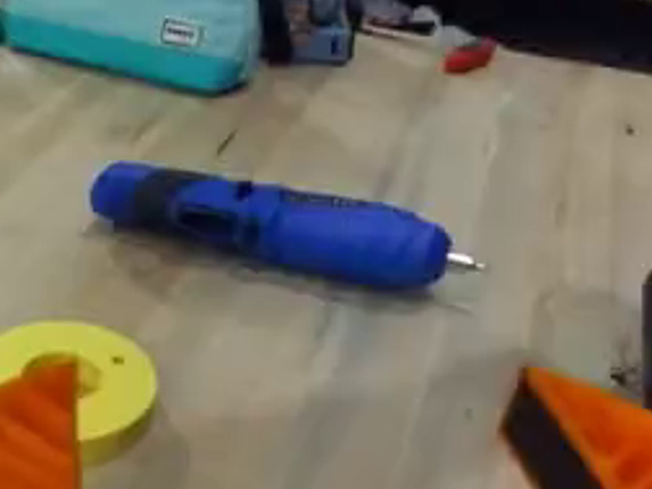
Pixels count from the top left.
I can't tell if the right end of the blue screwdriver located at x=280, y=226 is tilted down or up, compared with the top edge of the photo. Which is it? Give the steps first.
Ends: right x=482, y=270; left x=93, y=186
Result: Down
